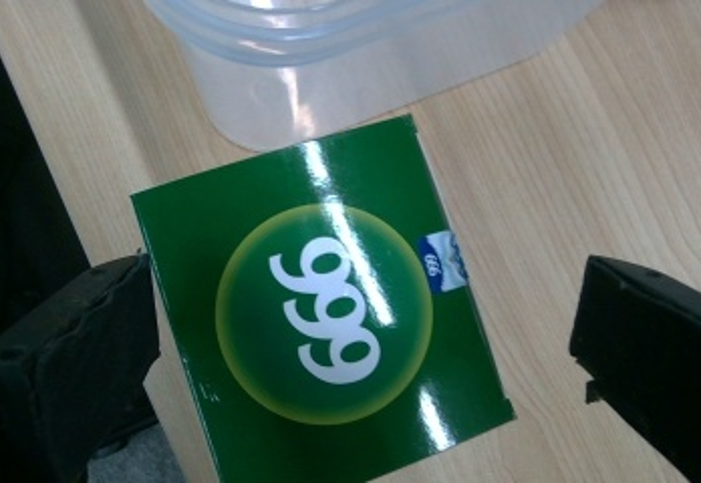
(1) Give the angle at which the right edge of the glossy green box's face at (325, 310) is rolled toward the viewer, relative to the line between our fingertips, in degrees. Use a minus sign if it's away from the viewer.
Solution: -5
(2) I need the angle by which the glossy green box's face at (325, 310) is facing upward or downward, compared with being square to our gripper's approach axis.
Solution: up by 23°
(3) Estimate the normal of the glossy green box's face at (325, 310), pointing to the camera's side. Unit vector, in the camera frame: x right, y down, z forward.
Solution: (0.15, -0.08, -0.99)
